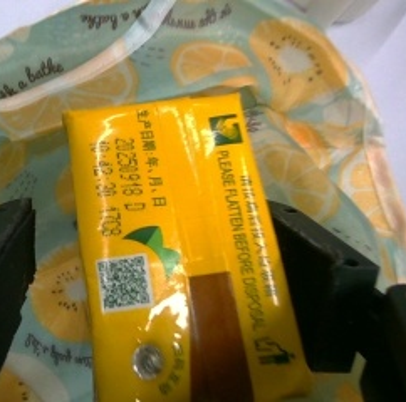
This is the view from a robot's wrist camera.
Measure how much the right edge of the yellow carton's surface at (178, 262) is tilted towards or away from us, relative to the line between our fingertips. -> 3° away
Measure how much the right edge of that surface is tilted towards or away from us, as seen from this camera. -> 14° away
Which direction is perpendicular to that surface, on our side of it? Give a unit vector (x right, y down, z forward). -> [0.30, -0.20, -0.93]
